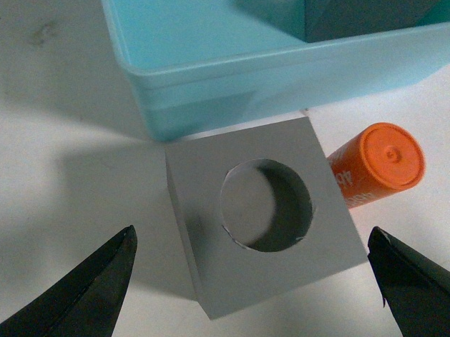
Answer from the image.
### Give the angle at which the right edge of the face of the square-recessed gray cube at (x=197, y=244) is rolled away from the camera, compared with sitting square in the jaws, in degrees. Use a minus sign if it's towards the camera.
8

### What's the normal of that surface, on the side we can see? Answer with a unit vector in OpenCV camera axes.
(0.17, -0.36, -0.92)

